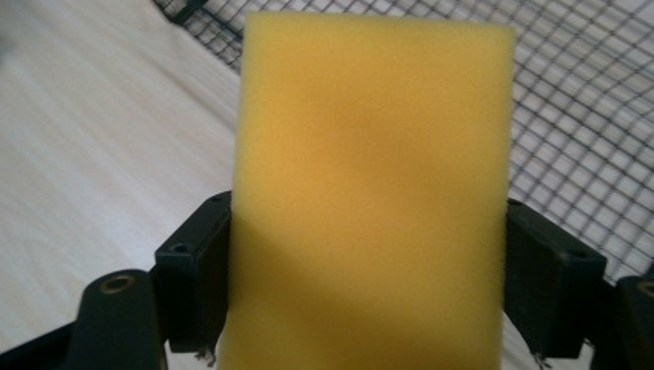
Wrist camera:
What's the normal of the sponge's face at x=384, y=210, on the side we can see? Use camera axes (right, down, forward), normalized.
(-0.01, -0.02, -1.00)

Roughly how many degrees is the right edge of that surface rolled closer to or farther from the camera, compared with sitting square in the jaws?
1° closer to the camera

